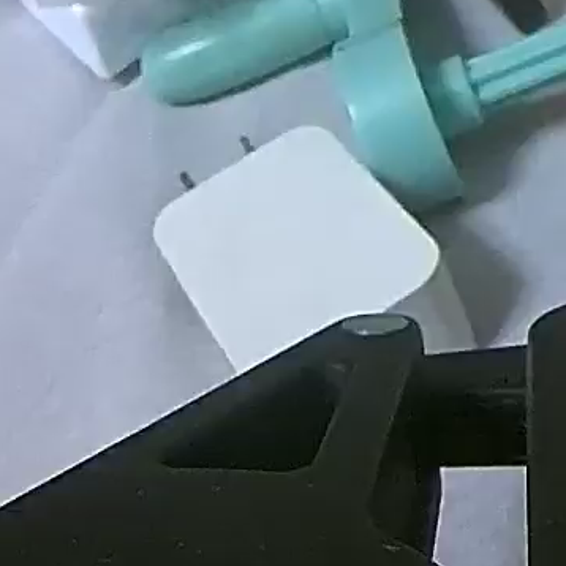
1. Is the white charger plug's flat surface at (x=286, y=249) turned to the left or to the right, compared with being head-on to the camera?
Left.
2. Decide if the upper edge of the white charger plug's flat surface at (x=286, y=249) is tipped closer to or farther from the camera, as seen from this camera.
Farther.
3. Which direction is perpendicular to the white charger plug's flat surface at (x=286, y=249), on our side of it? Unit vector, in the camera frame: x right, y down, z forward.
x=-0.37, y=-0.62, z=-0.70
